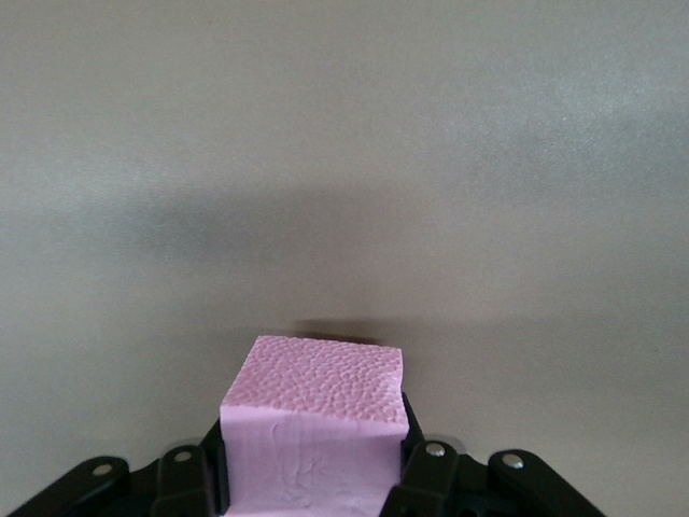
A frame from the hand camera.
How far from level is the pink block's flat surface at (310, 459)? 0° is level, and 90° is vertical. 4 degrees
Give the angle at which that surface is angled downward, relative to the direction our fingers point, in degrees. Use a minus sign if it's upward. 3
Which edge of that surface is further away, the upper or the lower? the lower edge
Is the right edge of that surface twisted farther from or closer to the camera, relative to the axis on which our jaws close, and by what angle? closer to the camera by 2 degrees
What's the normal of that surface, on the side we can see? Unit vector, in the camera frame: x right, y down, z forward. x=-0.03, y=0.16, z=-0.99
